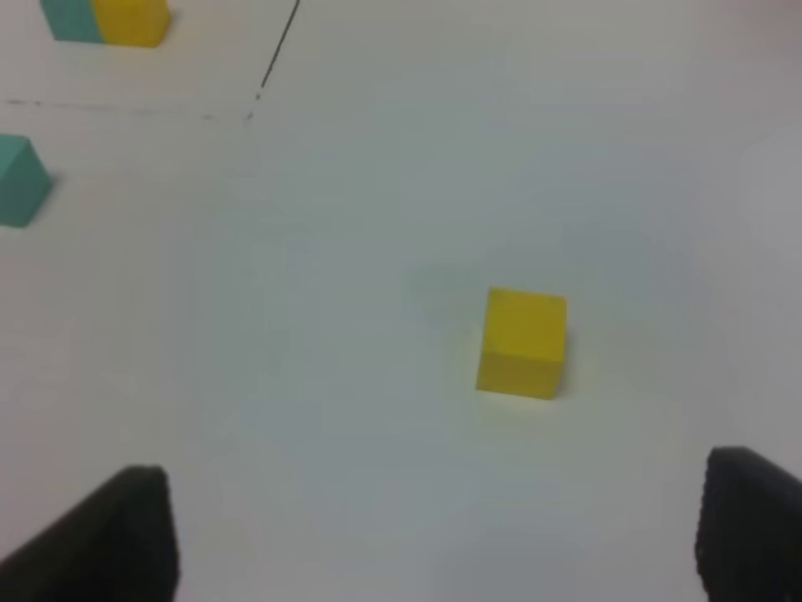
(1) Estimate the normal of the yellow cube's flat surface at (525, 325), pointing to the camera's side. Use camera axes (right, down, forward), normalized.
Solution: (0.04, -0.59, -0.80)
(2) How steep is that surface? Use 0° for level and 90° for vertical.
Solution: 2 deg
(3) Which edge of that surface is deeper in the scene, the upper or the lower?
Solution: upper
